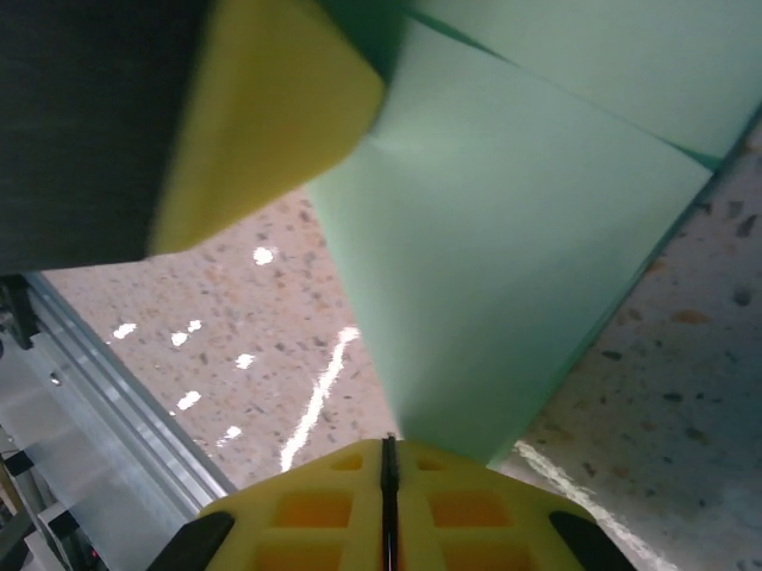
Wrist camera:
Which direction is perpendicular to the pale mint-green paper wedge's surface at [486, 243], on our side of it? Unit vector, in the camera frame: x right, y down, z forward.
(-0.59, 0.32, -0.74)
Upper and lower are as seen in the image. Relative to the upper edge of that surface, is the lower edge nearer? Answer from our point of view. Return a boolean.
false
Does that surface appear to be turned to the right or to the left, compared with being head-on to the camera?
to the left
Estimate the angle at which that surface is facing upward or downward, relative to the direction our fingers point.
3 deg upward
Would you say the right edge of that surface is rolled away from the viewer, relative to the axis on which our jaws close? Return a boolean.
false
